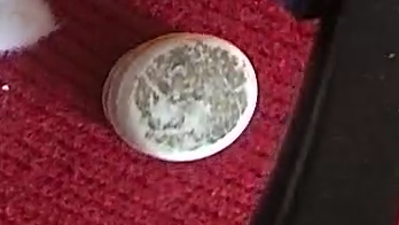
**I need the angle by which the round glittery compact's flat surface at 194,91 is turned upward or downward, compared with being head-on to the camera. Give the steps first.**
Normal (right, down, forward): x=0.25, y=0.06, z=-0.97
Result: down by 2 deg

